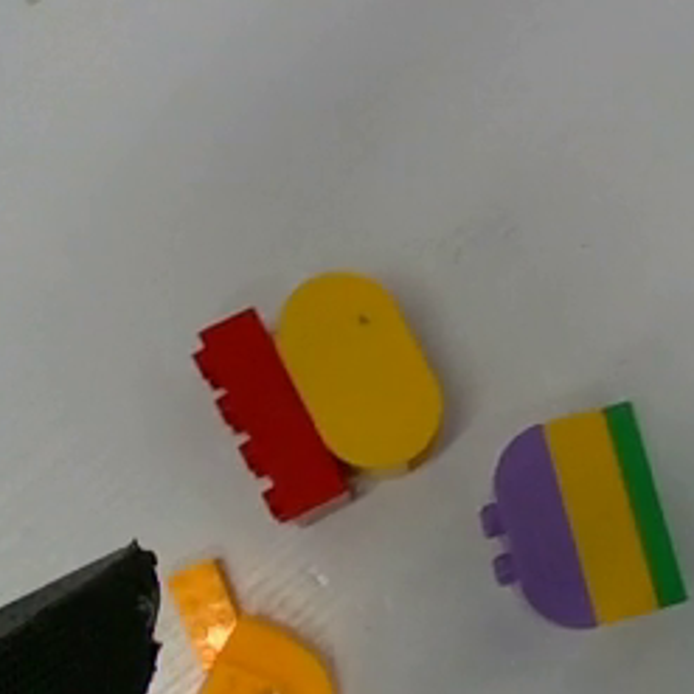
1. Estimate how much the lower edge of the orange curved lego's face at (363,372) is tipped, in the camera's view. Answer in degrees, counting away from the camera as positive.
-13
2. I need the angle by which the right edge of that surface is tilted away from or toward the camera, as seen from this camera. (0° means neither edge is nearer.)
2° toward the camera.
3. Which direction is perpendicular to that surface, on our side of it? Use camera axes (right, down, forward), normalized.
(-0.05, -0.24, -0.97)
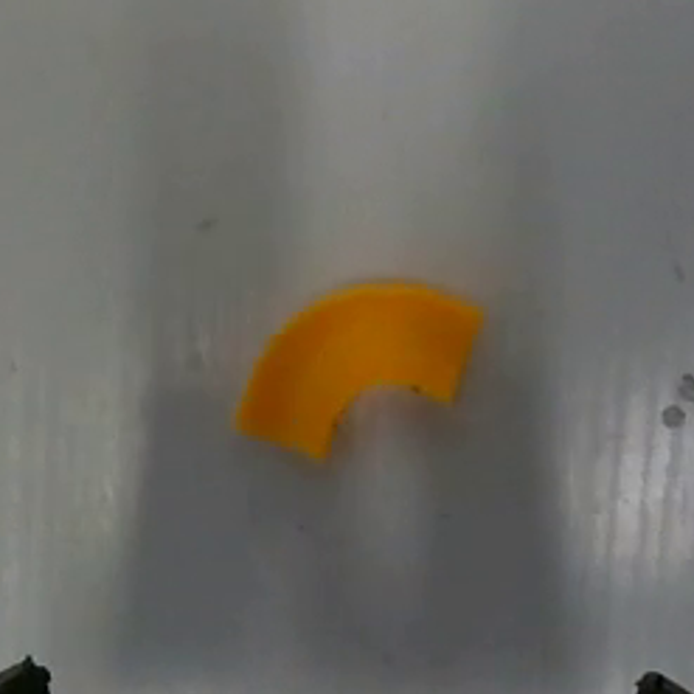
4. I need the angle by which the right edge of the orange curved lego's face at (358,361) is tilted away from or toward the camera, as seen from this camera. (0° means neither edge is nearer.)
3° toward the camera.
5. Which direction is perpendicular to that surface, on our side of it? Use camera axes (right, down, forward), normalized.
(-0.06, 0.04, -1.00)
